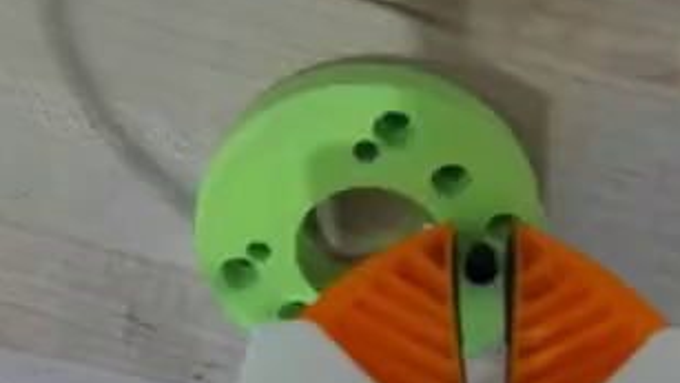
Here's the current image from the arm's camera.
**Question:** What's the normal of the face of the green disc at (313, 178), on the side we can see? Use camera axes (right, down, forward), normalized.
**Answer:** (-0.12, 0.46, -0.88)

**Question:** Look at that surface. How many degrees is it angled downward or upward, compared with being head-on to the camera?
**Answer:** downward by 27 deg

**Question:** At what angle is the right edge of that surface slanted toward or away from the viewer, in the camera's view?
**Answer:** toward the viewer by 9 deg

